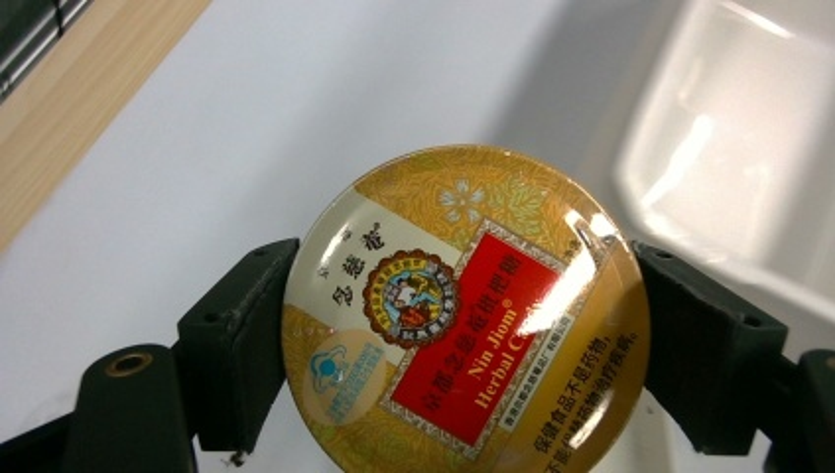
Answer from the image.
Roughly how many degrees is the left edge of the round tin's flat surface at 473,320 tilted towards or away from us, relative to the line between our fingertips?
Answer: 0°
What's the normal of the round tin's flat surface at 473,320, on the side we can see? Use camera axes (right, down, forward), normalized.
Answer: (0.00, -0.04, -1.00)
